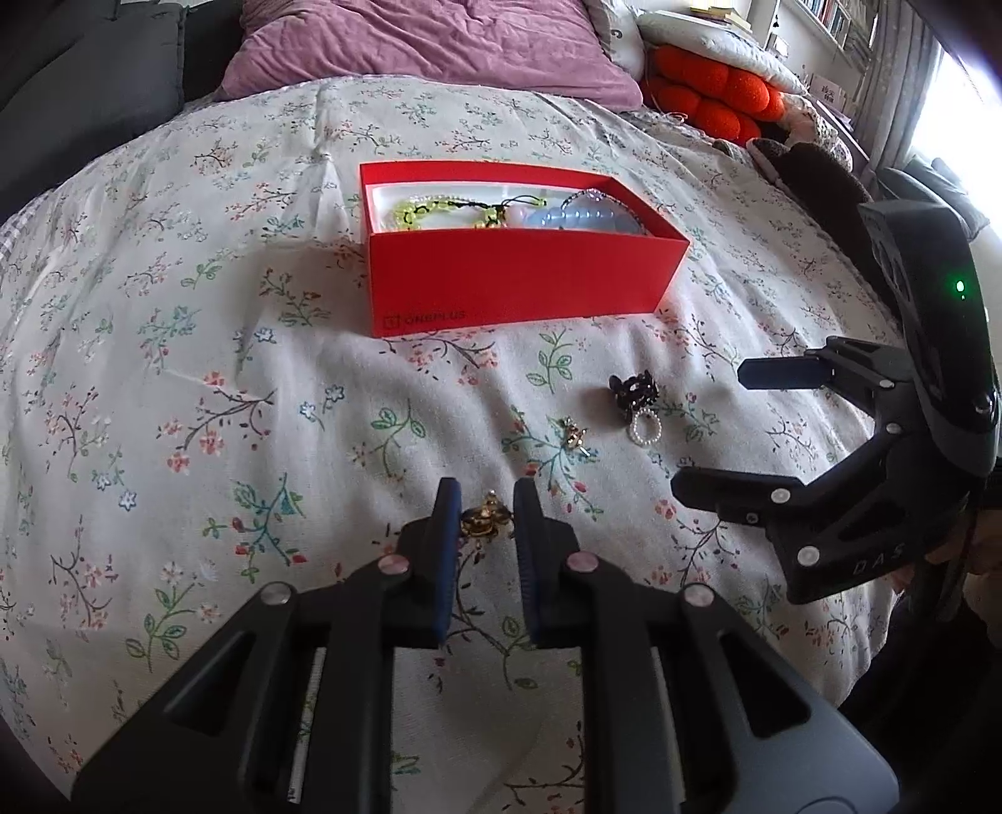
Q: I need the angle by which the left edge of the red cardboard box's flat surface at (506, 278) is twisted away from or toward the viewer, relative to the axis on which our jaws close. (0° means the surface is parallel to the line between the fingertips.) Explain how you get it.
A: Normal (right, down, forward): [0.33, 0.79, -0.52]
Line between the fingertips: [1.00, 0.01, 0.06]
Result: 18° toward the viewer
